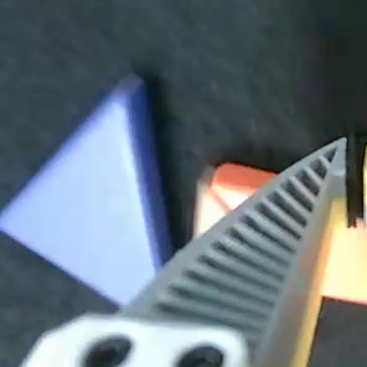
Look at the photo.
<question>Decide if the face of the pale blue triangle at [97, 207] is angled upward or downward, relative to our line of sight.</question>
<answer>Down</answer>
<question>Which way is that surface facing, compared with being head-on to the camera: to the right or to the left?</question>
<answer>Left</answer>
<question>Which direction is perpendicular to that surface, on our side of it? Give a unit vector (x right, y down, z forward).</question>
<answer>[-0.28, 0.61, -0.74]</answer>
